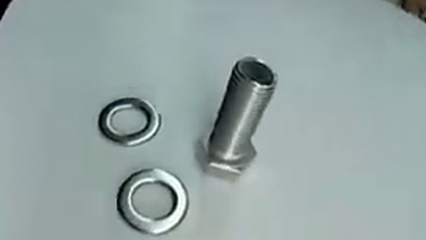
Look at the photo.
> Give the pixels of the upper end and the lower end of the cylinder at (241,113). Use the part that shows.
(259,59) and (221,166)
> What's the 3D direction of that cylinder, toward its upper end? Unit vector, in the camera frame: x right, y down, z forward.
x=0.18, y=-0.67, z=-0.72
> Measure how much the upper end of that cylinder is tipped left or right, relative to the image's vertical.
20 degrees right.
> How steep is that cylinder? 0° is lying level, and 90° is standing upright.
87 degrees.
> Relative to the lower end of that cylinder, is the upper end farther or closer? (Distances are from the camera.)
Closer.
